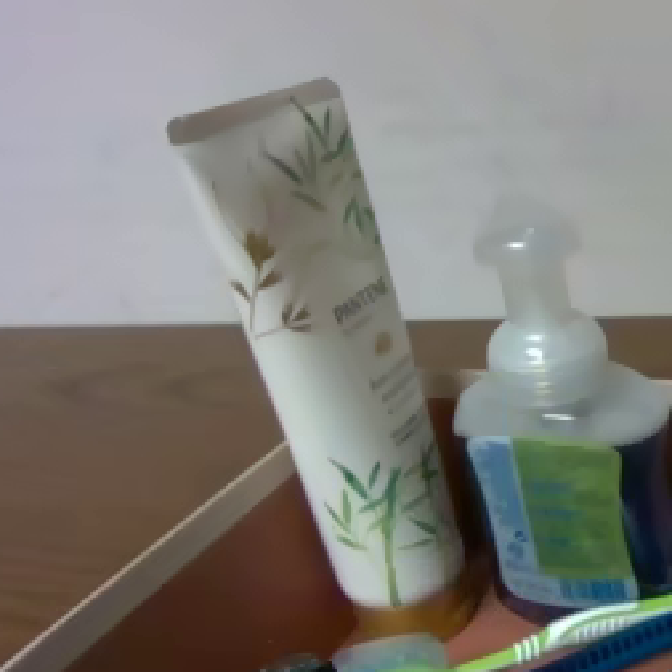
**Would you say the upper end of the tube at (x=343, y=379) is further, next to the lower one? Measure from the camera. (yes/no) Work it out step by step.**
Ends: upper (x=252, y=88); lower (x=427, y=643)
Axis, lower to upper (right, down, forward): x=-0.25, y=-0.93, z=-0.27
Result: no

